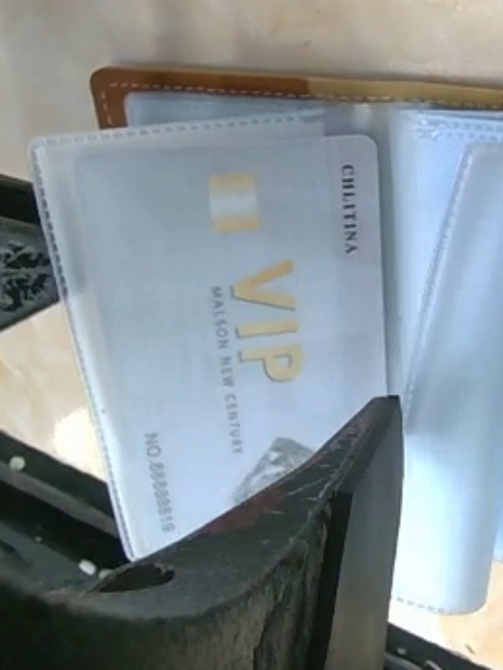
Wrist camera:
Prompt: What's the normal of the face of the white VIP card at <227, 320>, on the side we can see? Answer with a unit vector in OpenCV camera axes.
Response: [0.16, 0.36, -0.92]

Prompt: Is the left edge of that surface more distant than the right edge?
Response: No

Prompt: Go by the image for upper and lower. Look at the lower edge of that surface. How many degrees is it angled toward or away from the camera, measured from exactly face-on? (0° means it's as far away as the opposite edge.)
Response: 21 degrees away from the camera

